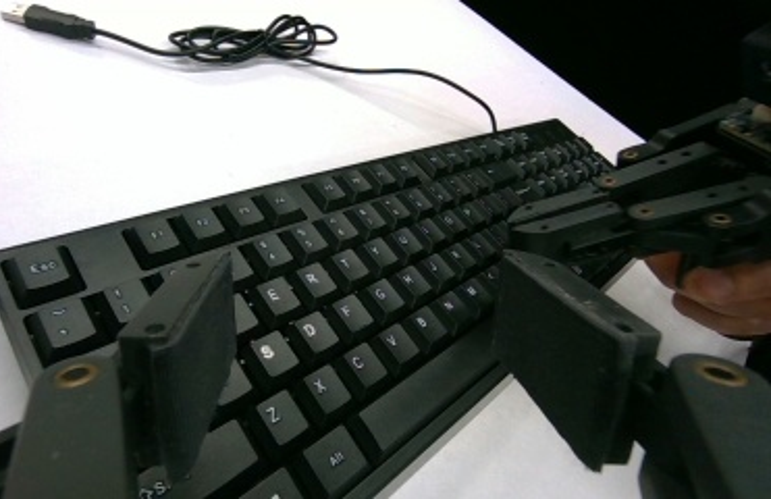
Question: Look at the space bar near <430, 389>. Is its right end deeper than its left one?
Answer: Yes

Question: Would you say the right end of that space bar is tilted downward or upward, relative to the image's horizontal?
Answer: Up

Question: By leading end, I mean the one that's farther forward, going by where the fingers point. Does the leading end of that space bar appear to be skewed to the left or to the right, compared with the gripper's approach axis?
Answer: Right

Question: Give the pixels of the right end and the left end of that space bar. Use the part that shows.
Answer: <500, 333> and <360, 446>

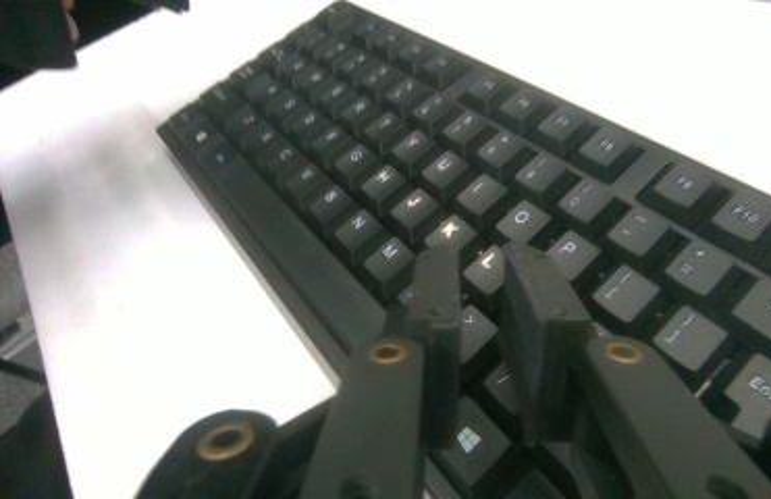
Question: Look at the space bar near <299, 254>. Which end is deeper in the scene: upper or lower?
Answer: Upper

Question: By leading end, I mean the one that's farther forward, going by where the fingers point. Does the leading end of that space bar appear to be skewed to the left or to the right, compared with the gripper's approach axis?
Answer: Left

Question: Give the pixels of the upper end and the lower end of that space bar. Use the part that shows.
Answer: <222, 162> and <370, 339>

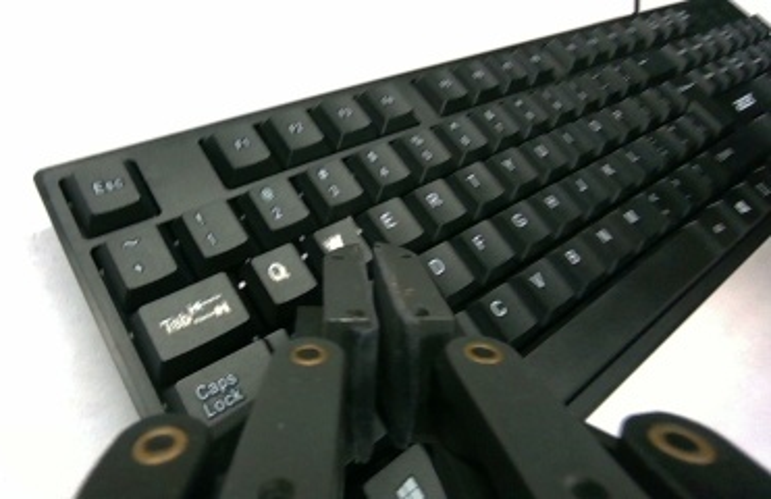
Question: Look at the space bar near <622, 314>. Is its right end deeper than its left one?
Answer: Yes

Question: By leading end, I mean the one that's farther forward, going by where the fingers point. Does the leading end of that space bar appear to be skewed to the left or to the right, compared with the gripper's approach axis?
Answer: Right

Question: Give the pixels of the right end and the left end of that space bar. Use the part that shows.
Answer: <711, 235> and <544, 383>

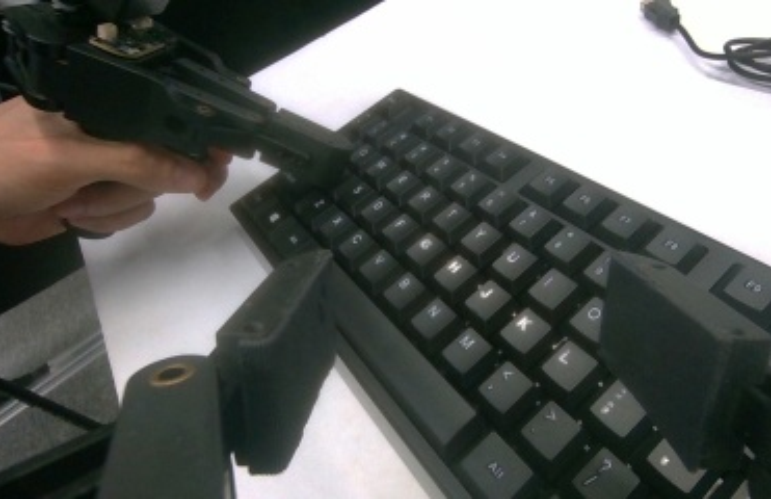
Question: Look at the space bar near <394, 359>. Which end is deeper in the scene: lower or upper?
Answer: Upper

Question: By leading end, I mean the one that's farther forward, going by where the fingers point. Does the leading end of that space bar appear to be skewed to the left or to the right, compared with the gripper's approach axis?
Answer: Left

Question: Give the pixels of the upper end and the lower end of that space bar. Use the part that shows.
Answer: <326, 278> and <466, 445>

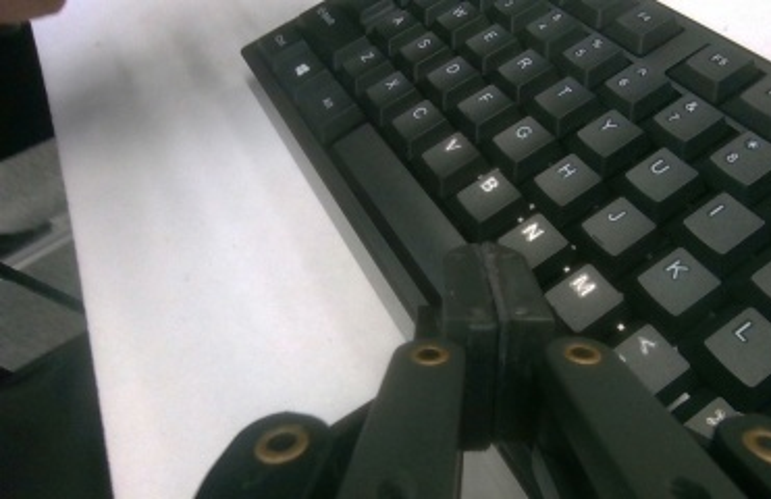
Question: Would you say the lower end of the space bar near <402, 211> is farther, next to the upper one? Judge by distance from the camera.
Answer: No

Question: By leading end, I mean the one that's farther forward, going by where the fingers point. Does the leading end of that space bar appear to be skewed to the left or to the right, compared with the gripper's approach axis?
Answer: Left

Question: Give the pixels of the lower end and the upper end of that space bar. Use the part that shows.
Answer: <452, 286> and <350, 133>

